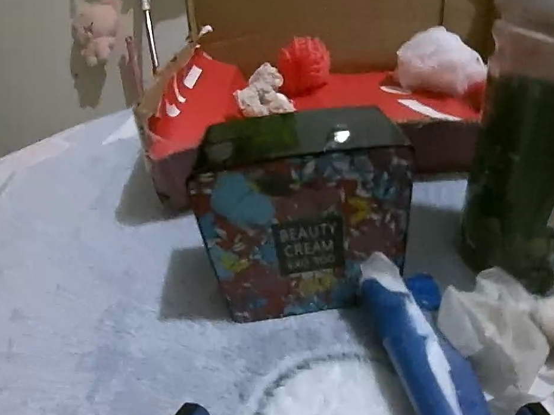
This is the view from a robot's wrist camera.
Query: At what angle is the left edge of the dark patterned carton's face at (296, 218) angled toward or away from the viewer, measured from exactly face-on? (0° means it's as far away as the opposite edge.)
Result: 6° toward
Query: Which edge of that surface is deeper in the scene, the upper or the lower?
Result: Lower
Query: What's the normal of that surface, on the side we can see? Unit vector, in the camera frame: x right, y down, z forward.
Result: (0.05, 0.52, -0.85)
